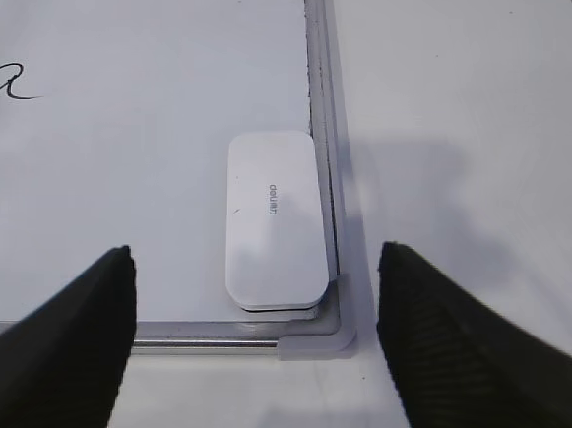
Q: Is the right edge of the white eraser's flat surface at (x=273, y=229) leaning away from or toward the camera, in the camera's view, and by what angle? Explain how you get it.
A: Normal (right, down, forward): [-0.02, -0.54, -0.84]
Result: toward the camera by 3°
